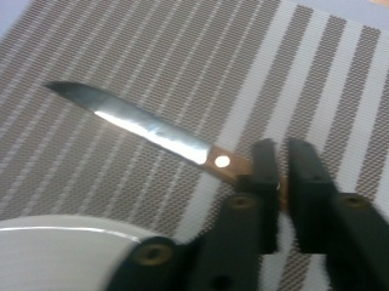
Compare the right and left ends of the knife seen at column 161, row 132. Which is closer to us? right
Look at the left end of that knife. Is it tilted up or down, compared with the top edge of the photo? up
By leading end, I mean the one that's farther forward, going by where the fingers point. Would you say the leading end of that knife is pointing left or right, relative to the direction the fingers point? left
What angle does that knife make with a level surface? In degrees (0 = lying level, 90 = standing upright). 3°
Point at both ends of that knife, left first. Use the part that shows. column 49, row 78 and column 249, row 175
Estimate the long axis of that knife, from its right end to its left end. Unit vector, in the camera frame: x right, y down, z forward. x=-0.84, y=-0.42, z=0.35
